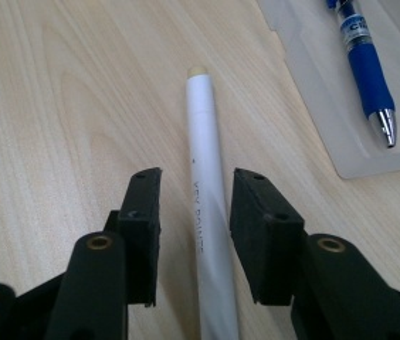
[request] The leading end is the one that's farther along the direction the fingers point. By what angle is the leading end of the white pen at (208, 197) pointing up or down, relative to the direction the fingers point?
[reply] up by 48°
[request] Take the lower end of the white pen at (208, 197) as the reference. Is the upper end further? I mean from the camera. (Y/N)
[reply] Y
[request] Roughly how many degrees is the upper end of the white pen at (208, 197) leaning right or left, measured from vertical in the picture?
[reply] left by 4°
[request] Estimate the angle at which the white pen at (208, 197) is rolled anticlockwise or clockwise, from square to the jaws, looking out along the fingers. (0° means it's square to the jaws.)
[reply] anticlockwise by 1°
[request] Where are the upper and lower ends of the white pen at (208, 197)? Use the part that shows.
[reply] (197, 67) and (218, 339)
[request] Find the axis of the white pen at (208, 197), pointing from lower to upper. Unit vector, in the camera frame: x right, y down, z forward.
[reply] x=-0.06, y=-0.91, z=0.41
